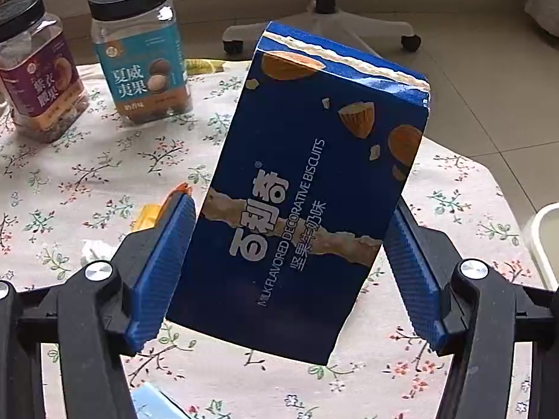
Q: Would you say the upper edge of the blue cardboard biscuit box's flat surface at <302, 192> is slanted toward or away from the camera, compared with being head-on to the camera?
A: toward
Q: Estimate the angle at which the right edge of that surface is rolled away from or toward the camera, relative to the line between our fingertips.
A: toward by 1 deg
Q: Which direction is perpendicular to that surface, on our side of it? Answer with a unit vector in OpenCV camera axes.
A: x=-0.02, y=0.21, z=-0.98
